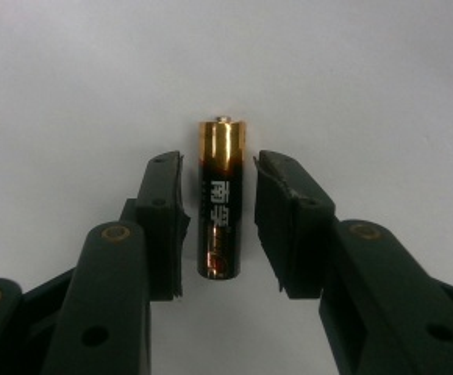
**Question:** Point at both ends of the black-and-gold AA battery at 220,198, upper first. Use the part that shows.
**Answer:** 221,117 and 219,279

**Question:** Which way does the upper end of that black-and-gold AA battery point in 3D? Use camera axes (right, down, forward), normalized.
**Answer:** [0.02, -0.98, -0.20]

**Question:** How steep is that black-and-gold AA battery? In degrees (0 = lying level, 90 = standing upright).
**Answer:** 1 deg.

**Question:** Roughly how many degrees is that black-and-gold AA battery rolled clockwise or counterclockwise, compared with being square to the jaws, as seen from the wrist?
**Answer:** 0 deg.

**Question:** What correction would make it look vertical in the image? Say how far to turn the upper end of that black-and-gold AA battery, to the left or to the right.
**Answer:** Turn it to the left by 1 deg.

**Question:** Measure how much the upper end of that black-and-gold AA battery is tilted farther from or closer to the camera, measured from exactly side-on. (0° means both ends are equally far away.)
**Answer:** Closer to the camera by 14 deg.

